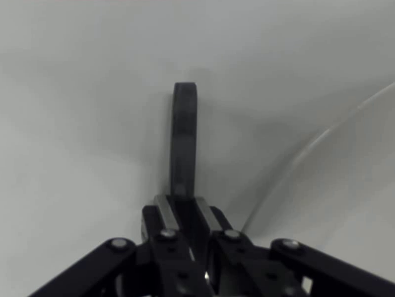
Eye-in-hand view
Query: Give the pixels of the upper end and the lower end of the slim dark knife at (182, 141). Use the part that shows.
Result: (184, 82) and (181, 197)
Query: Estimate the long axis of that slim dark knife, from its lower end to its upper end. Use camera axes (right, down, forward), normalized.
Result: [0.02, -0.99, -0.13]
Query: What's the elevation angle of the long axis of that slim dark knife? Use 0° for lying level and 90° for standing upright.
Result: 0 degrees.
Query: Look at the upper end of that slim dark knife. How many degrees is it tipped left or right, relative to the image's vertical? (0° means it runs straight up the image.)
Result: Right by 2 degrees.
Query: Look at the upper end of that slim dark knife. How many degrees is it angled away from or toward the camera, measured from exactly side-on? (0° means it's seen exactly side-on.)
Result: Toward by 7 degrees.
